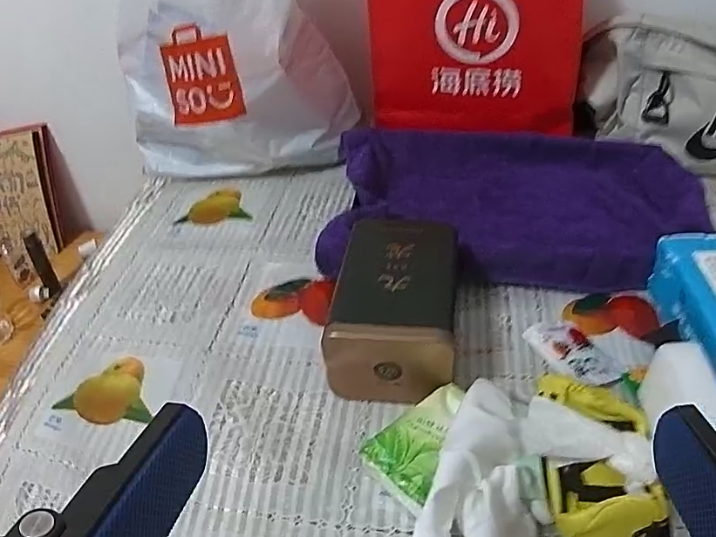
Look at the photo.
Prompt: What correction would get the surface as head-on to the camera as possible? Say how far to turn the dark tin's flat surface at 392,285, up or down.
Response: Turn it 48 degrees down.

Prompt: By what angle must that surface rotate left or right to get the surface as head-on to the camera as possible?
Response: Turn it 3 degrees right.

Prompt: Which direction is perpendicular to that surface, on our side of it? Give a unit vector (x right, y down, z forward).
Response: x=-0.08, y=-0.76, z=-0.65

